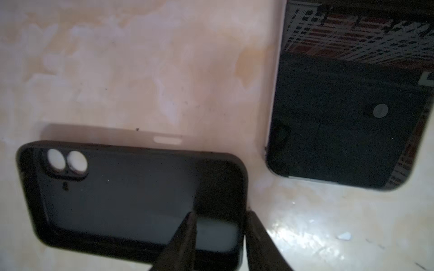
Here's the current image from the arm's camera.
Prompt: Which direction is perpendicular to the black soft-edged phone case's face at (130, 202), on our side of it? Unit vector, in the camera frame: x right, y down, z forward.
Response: x=-0.14, y=0.20, z=-0.97

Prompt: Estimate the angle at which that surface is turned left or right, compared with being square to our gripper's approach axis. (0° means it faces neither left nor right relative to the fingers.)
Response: Left by 8°

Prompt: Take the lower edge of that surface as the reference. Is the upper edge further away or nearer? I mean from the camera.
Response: Nearer

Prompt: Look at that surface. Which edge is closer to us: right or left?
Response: The right edge

